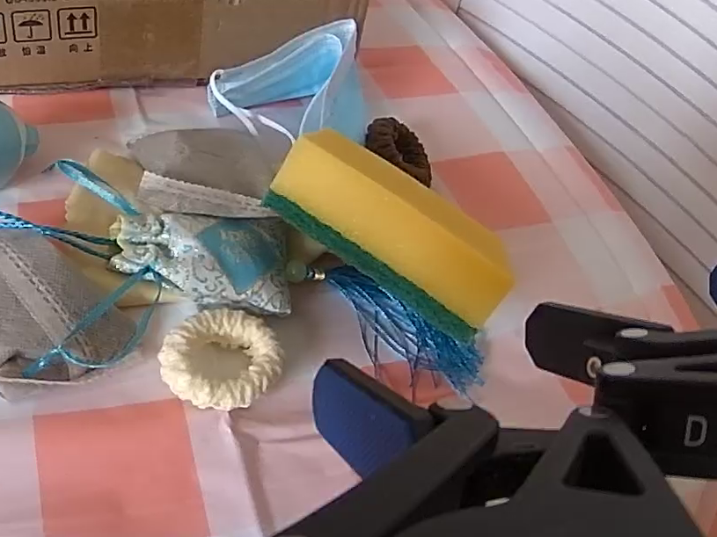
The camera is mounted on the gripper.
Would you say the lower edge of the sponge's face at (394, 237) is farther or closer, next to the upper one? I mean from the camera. farther
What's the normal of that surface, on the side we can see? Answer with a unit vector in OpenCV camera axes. [-0.13, 0.25, -0.96]
